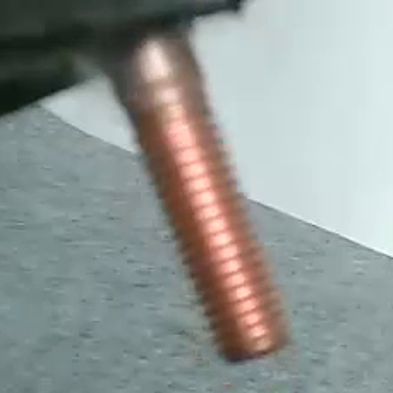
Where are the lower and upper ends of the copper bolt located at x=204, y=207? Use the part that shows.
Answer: x=260, y=355 and x=139, y=37
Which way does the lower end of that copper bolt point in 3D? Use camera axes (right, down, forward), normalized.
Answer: [0.32, 0.94, -0.10]
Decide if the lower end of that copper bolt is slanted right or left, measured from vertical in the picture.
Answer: right
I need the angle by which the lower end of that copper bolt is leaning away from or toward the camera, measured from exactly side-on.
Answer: 5° toward
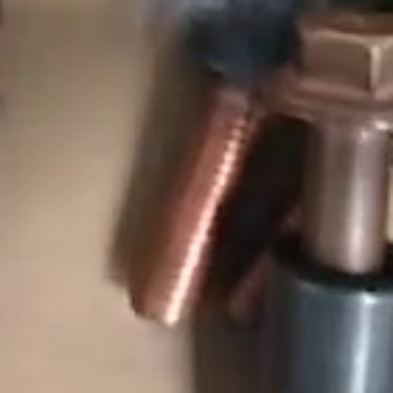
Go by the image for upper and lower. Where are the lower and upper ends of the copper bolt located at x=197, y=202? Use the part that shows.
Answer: x=150, y=320 and x=242, y=88
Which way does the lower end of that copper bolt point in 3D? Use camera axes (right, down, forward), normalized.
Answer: [-0.37, 0.90, 0.21]
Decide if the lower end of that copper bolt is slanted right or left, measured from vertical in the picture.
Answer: left
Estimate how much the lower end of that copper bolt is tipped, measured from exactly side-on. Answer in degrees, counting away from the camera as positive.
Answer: 13
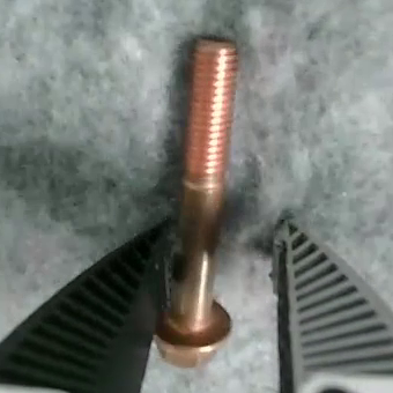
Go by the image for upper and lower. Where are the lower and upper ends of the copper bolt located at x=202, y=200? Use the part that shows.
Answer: x=188, y=367 and x=215, y=40
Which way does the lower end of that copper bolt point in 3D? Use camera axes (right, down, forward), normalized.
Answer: [-0.07, 0.90, 0.42]
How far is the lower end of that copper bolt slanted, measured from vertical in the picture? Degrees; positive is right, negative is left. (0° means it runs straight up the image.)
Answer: -5
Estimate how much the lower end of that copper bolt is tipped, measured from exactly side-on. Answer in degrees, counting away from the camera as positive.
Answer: 28
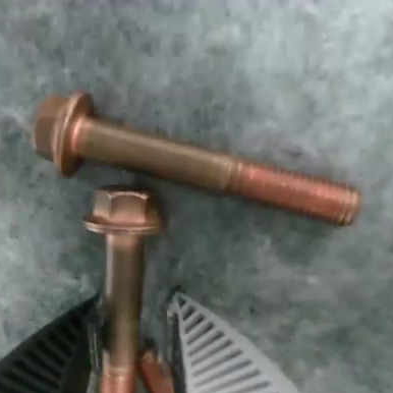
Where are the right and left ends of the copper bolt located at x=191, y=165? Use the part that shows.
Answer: x=358, y=211 and x=35, y=121
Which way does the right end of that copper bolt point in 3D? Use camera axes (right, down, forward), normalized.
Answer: [0.96, 0.28, -0.06]
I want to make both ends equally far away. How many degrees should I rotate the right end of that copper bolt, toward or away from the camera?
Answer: turn it 6° away from the camera
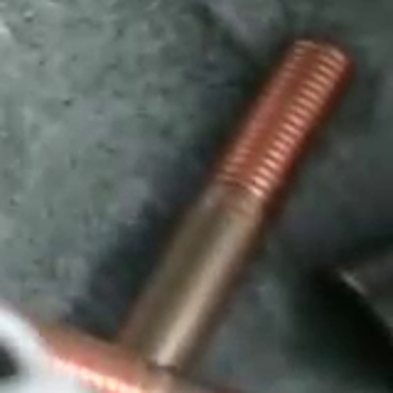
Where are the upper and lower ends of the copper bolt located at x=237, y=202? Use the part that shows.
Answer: x=326, y=42 and x=147, y=361
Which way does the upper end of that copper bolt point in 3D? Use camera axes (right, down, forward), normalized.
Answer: [0.47, -0.81, 0.36]
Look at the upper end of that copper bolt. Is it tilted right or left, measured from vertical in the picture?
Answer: right
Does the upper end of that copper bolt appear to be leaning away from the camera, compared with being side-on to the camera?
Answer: yes
